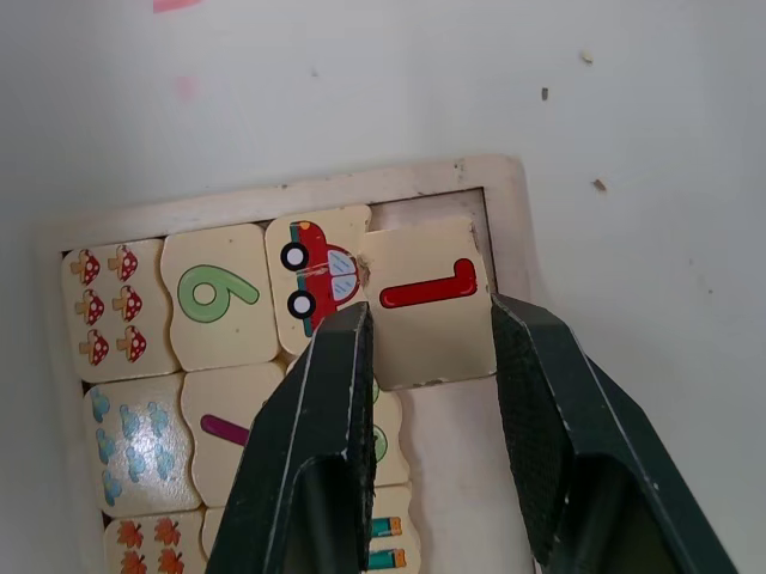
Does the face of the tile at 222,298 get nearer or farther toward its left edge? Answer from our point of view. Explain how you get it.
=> Normal (right, down, forward): x=-0.08, y=0.03, z=-1.00
Result: Farther.
